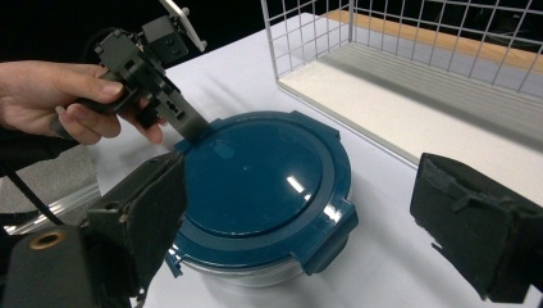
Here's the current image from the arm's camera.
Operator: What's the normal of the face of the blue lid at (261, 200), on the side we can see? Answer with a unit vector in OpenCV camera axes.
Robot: (-0.13, -0.71, -0.69)
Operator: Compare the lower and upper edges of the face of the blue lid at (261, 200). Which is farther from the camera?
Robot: Upper.
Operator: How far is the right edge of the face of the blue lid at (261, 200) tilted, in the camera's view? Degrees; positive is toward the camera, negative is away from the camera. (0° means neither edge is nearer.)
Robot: 11
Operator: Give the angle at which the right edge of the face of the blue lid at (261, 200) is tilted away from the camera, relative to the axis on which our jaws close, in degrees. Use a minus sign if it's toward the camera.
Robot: -8
